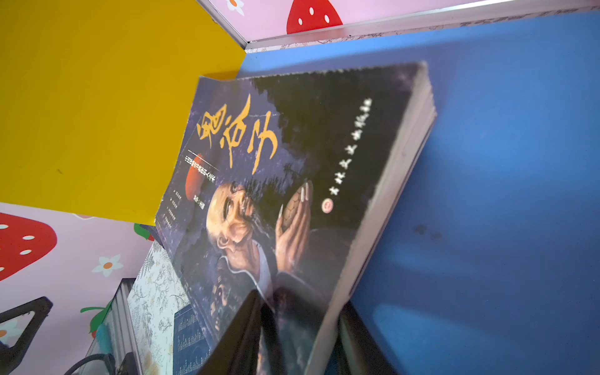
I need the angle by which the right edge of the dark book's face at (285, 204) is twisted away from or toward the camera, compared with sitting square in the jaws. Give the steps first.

Normal (right, down, forward): (-0.66, -0.19, -0.73)
Line between the fingertips: (1.00, 0.00, 0.03)
Result: toward by 43°

